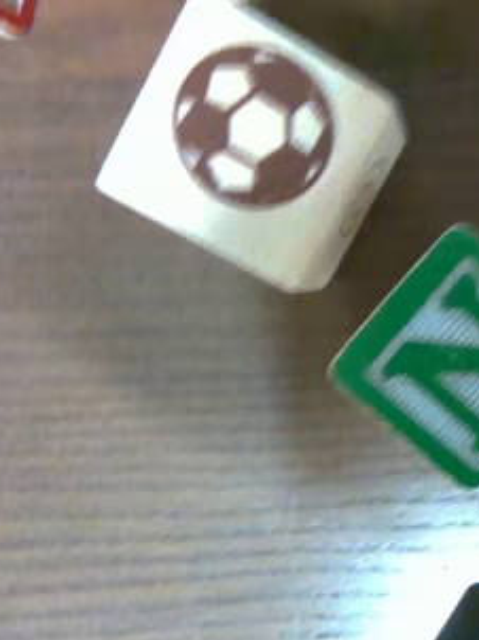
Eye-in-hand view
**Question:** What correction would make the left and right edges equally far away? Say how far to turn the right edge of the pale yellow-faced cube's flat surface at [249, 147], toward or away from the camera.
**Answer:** turn it 15° away from the camera

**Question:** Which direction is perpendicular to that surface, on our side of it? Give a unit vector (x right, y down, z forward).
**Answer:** x=-0.27, y=0.09, z=-0.96

